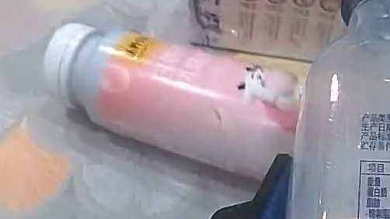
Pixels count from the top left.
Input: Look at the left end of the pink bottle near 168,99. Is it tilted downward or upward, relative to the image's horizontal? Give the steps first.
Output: Ends: left 45,52; right 294,139
Result: up
